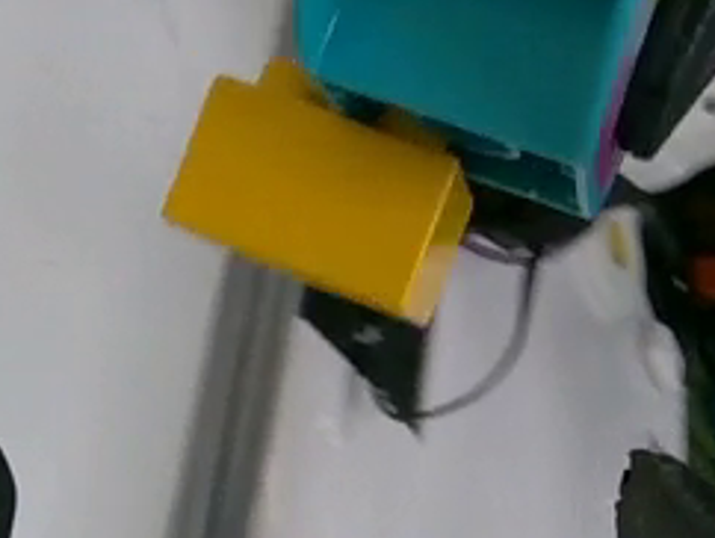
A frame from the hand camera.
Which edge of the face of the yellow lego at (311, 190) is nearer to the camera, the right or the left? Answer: The right edge.
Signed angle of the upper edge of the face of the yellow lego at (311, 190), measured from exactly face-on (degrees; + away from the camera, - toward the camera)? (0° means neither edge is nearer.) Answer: 7
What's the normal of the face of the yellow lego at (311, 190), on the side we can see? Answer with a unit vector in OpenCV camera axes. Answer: x=-0.17, y=-0.05, z=-0.98
